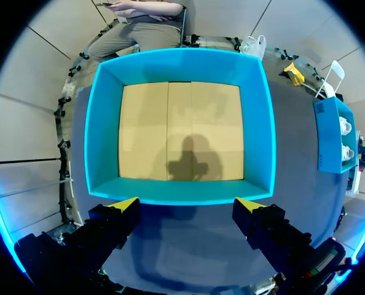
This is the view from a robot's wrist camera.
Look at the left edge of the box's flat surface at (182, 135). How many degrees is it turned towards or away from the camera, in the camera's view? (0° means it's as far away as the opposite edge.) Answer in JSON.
{"direction": "away", "degrees": 2}
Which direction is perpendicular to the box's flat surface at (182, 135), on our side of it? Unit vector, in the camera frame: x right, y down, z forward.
[-0.03, -0.02, -1.00]
